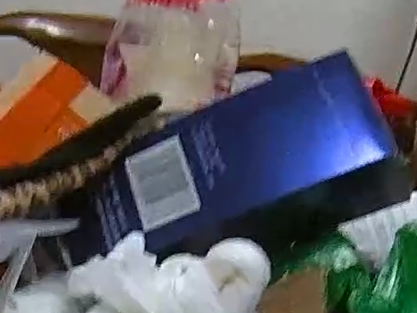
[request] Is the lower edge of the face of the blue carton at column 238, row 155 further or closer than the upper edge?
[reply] Closer
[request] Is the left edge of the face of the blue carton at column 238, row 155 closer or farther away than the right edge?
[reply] Farther away
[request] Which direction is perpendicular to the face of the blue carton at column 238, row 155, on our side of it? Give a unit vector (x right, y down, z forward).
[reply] (-0.37, -0.36, -0.86)
